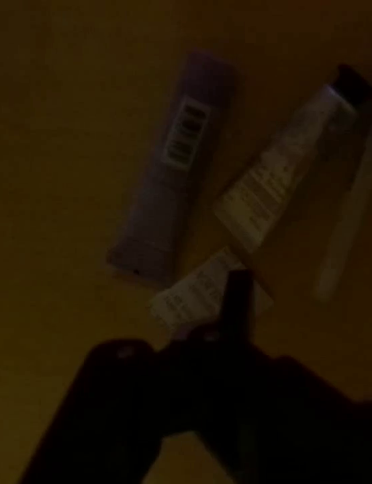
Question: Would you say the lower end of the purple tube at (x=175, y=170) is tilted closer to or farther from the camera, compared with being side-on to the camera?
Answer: Farther

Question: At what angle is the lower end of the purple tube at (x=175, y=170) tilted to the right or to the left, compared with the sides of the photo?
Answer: 21 deg left

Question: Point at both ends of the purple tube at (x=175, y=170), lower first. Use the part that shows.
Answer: (x=134, y=278) and (x=217, y=59)

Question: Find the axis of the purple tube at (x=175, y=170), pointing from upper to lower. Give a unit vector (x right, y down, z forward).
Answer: [-0.34, 0.83, 0.44]

